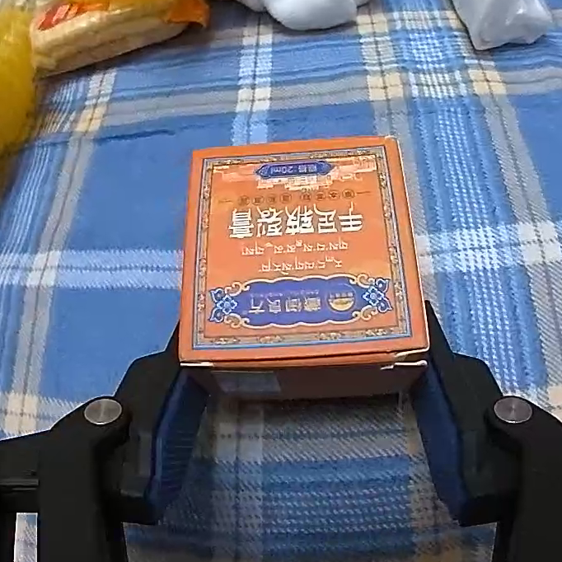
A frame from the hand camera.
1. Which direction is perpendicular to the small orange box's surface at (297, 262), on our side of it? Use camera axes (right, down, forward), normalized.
x=-0.12, y=-0.34, z=-0.93
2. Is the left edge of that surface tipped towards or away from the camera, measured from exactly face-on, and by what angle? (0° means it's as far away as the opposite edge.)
Away by 5 degrees
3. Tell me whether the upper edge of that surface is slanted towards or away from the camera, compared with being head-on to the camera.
Away
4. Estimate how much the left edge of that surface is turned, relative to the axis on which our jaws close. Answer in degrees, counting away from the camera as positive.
4
